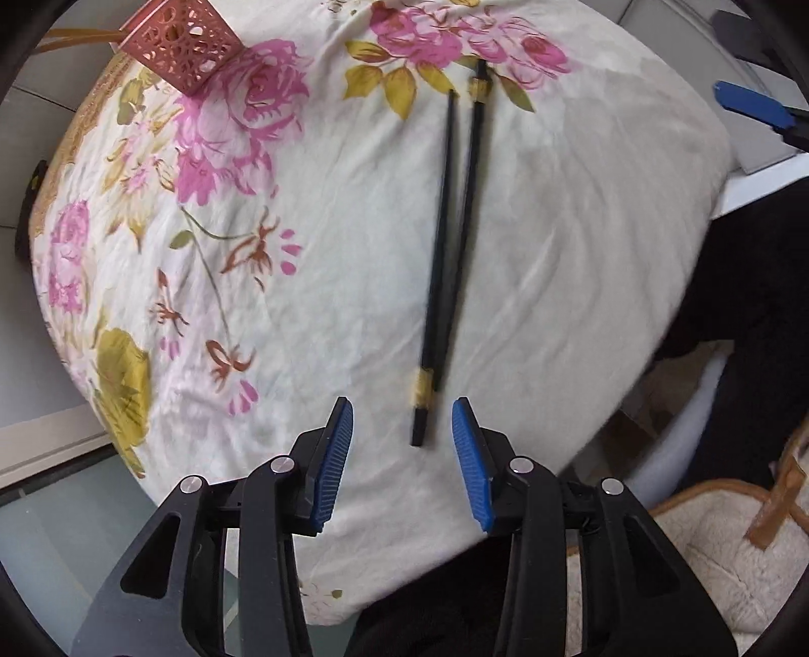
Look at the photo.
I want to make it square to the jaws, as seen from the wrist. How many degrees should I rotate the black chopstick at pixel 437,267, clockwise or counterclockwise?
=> Turn it 6 degrees CCW.
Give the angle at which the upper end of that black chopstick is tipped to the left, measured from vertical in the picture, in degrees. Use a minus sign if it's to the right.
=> -6
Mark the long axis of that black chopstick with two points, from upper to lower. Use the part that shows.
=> 453,90 and 416,446
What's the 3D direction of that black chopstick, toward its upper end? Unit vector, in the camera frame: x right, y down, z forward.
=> x=0.11, y=-0.99, z=-0.03
